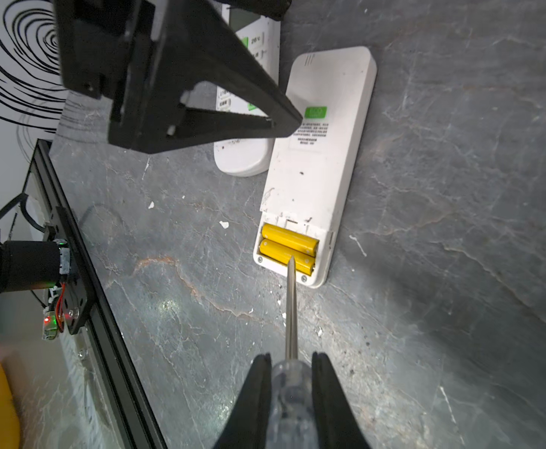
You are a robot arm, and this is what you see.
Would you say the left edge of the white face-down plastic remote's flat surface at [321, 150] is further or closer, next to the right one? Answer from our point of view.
further
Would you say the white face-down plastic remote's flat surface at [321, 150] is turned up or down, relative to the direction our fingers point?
up
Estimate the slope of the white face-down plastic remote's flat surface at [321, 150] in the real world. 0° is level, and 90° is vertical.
1 degree
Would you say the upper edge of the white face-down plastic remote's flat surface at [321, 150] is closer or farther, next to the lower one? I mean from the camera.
farther
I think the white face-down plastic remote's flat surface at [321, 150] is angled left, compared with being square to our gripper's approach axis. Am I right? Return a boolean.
true
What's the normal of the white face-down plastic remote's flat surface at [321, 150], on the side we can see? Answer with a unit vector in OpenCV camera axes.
[-0.58, -0.07, -0.81]
